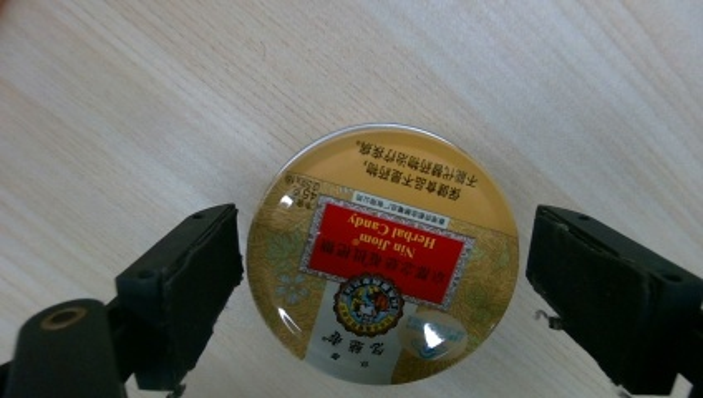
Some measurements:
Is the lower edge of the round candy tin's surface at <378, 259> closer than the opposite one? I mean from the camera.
Nope
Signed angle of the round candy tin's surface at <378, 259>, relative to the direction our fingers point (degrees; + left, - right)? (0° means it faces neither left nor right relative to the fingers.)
1
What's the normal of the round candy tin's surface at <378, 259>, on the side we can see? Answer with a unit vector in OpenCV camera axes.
[-0.01, 0.16, -0.99]
